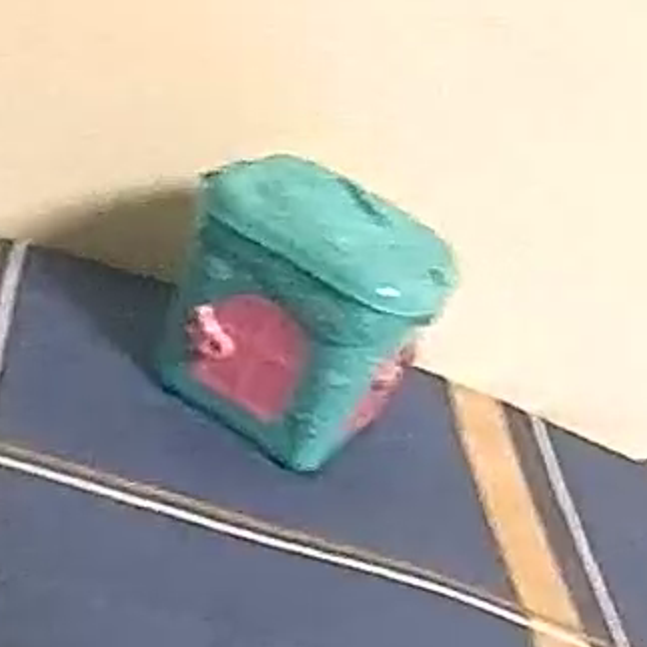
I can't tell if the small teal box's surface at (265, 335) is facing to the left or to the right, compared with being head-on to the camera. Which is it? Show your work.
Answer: Normal (right, down, forward): x=-0.39, y=0.33, z=-0.86
Result: To the left
